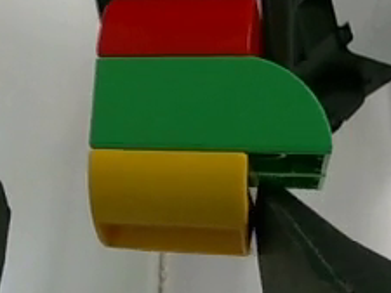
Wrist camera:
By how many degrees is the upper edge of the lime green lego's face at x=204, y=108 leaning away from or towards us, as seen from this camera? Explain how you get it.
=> Normal (right, down, forward): (-0.14, -0.23, -0.96)
Result: Away by 17 deg.
